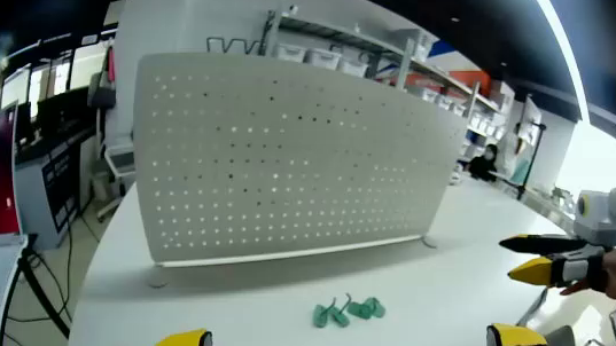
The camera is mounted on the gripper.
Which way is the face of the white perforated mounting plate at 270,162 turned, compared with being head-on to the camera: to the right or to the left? right
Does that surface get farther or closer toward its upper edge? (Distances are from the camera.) closer
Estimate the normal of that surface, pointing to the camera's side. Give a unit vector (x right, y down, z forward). x=0.34, y=0.36, z=-0.87
